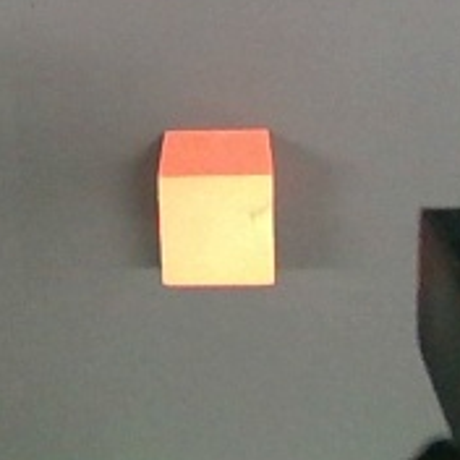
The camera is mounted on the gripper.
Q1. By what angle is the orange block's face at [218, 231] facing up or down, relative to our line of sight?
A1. down by 28 degrees

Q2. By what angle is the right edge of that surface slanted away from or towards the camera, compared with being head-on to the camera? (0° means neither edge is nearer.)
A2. away by 3 degrees

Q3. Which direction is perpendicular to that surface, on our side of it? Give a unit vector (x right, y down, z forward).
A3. x=0.05, y=0.46, z=-0.88

